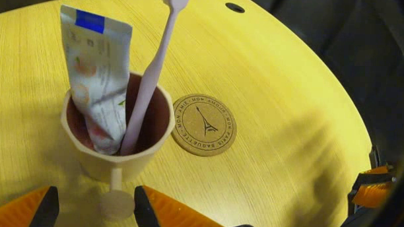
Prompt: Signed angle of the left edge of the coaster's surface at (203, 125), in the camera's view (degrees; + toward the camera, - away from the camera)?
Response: 26

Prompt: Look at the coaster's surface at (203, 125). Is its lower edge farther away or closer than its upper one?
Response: Closer

